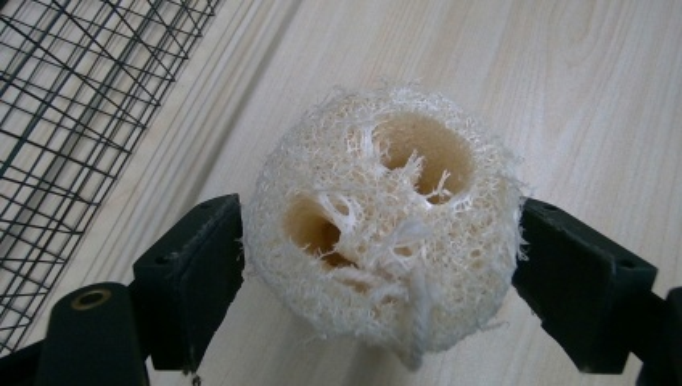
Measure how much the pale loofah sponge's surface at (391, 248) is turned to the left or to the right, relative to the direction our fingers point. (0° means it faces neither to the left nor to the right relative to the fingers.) 8° left
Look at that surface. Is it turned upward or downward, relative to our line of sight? Up
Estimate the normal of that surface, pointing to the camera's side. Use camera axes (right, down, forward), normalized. (-0.10, -0.42, -0.90)
